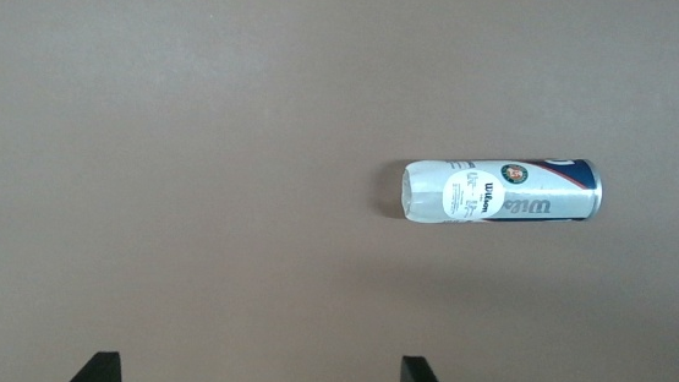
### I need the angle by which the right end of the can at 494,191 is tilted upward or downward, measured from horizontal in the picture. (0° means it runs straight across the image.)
1° up

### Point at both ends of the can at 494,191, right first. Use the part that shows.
601,189 and 401,193

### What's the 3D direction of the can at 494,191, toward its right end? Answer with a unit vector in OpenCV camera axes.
x=1.00, y=-0.02, z=0.05

